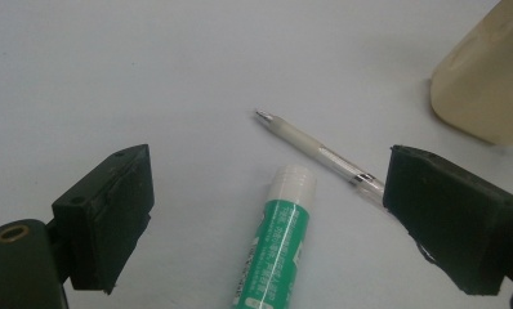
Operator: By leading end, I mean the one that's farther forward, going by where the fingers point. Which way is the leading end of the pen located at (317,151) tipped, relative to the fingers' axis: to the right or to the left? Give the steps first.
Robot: Ends: left (255,111); right (387,196)
Axis, right to left (right, down, forward): (-0.82, -0.56, 0.11)
Fingers: (-0.05, -0.32, 0.95)
Result: Left
